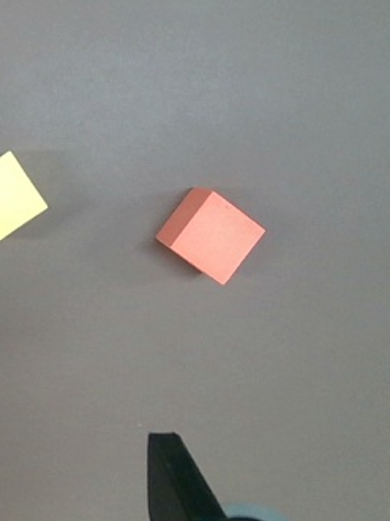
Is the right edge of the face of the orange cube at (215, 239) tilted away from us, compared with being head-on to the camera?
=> Yep.
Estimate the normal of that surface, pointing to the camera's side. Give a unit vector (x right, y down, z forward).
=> [0.32, 0.17, -0.93]
